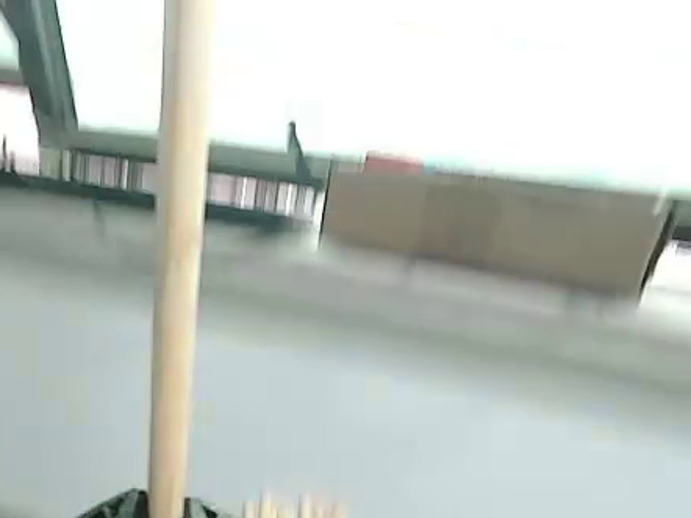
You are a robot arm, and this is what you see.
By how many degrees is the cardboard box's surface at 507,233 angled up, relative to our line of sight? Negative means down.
-7
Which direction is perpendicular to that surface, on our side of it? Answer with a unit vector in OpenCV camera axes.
(-0.33, 0.15, -0.93)
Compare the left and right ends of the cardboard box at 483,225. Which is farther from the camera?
Left.
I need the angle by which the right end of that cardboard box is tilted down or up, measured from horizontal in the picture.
9 deg down.
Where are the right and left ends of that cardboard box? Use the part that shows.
664,254 and 326,201
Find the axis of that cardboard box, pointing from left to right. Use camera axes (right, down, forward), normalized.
(0.94, 0.20, -0.29)
